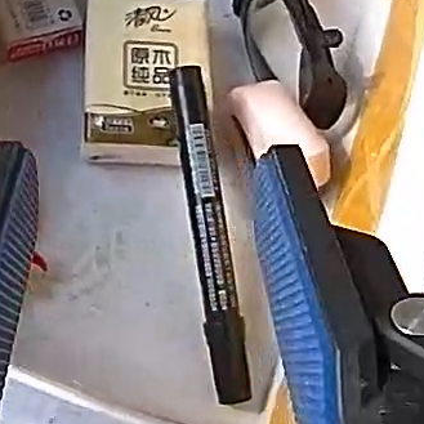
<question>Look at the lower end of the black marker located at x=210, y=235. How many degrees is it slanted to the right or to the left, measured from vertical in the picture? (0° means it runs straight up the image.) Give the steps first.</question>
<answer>Ends: lower x=235, y=404; upper x=183, y=66
Result: Right by 9°</answer>
